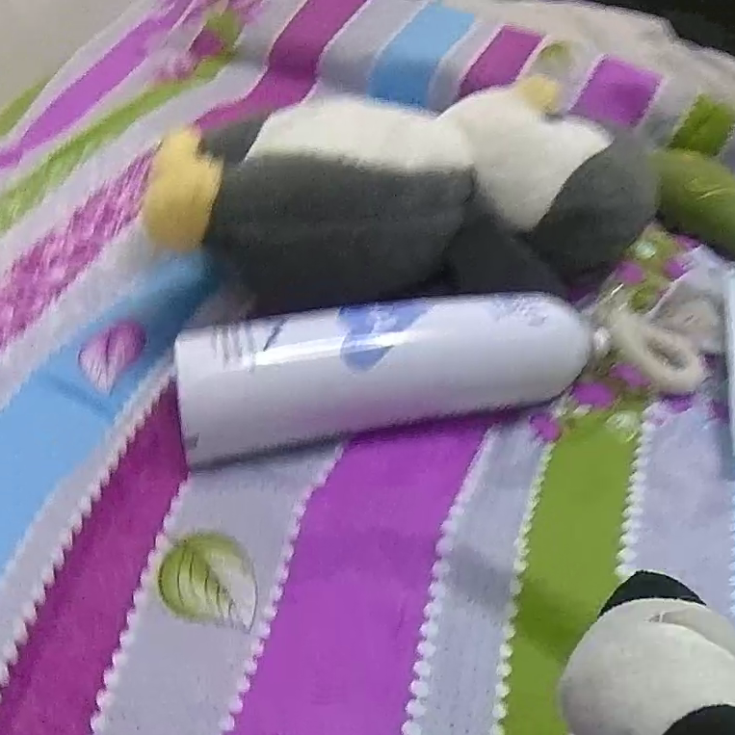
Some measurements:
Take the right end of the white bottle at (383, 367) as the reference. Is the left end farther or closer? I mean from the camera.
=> Closer
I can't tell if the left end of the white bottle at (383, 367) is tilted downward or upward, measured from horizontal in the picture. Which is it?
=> Downward
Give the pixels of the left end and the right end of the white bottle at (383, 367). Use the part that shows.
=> (179, 412) and (594, 337)
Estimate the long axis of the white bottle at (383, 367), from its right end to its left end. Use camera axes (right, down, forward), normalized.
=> (-0.95, 0.14, -0.28)
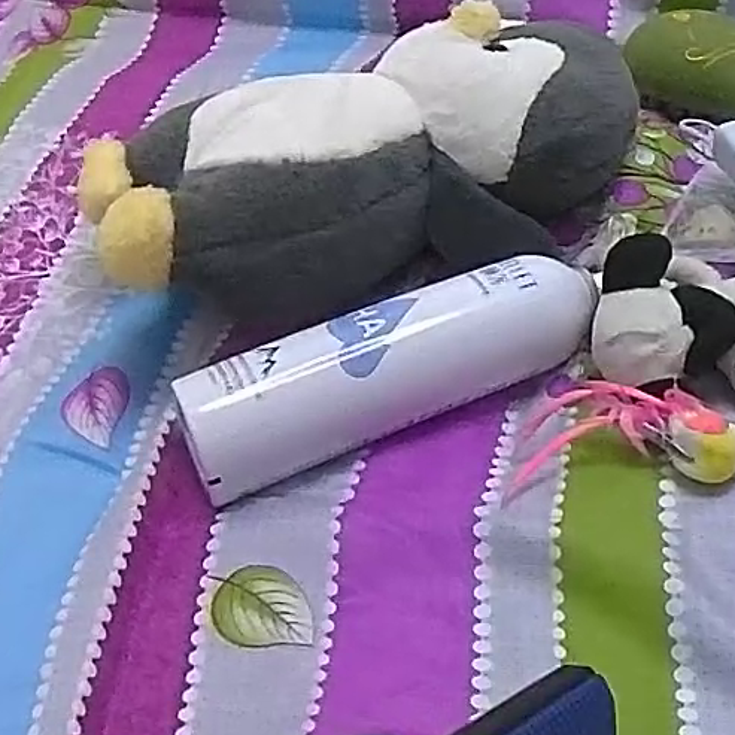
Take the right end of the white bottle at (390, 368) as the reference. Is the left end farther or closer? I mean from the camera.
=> Closer
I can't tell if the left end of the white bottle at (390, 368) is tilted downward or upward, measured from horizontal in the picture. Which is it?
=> Downward
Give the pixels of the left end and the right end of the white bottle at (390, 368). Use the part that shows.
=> (191, 454) and (595, 288)
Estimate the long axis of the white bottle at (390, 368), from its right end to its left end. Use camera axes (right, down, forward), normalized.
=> (-0.90, 0.34, -0.26)
